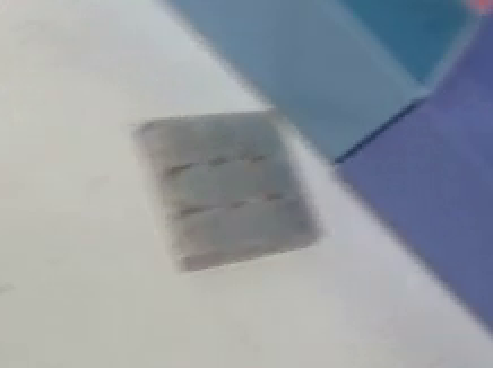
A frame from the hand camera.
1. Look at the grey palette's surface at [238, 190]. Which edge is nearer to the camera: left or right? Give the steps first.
Normal (right, down, forward): (0.46, -0.40, -0.79)
Result: Left.
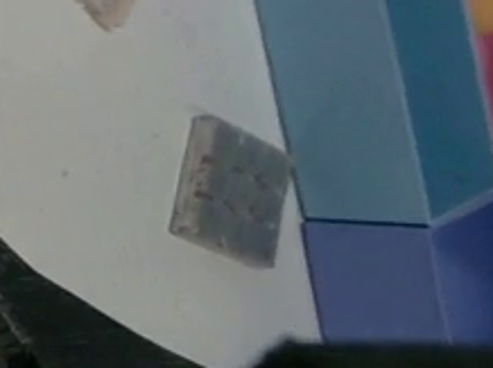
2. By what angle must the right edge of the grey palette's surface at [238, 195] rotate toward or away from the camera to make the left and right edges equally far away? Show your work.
Normal (right, down, forward): (0.78, -0.01, -0.63)
Result: Turn it toward the camera by 51 deg.
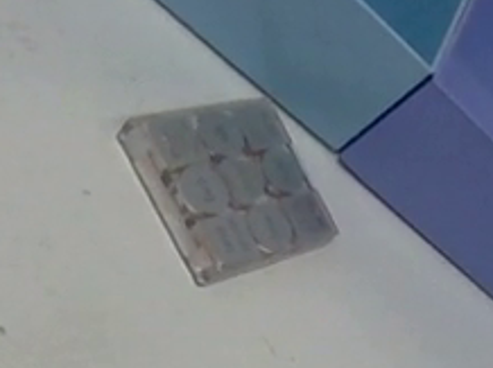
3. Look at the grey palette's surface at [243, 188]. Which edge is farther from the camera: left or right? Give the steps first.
Normal (right, down, forward): (0.48, -0.47, -0.74)
Result: Right.
